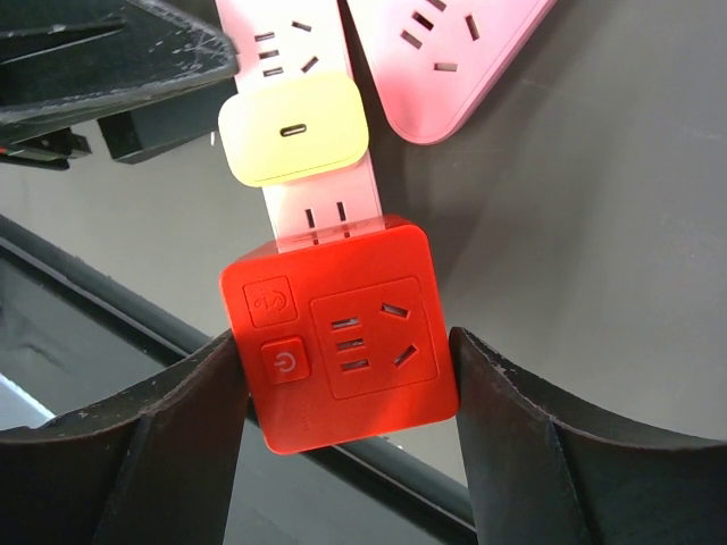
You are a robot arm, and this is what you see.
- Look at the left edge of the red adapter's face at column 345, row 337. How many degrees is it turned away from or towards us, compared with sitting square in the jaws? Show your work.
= Normal (right, down, forward): (-0.02, 0.11, -0.99)
Line between the fingertips: (1.00, 0.01, 0.01)
Result: 2° away.
